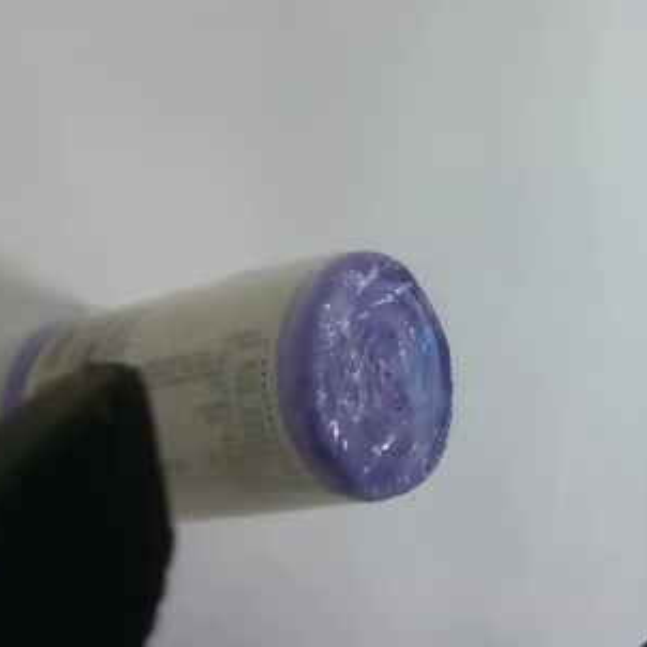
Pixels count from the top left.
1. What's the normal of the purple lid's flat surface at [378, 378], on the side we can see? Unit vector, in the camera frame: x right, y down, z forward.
x=0.72, y=-0.17, z=-0.67
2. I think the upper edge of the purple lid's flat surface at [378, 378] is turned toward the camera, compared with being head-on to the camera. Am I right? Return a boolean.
False
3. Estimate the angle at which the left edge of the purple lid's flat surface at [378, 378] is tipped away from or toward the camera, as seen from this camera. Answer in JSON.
{"direction": "toward", "degrees": 49}
